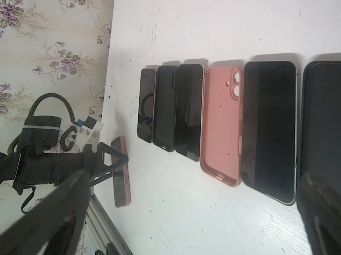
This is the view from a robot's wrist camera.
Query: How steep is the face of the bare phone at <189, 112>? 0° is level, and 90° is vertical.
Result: 1°
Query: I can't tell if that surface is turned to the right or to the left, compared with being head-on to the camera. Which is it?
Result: Left
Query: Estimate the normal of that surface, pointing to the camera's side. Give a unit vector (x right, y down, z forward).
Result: (-0.83, 0.07, -0.56)
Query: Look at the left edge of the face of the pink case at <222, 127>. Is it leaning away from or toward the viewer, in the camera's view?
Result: Away
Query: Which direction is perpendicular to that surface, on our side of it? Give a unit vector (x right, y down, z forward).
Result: (-0.81, 0.06, -0.59)
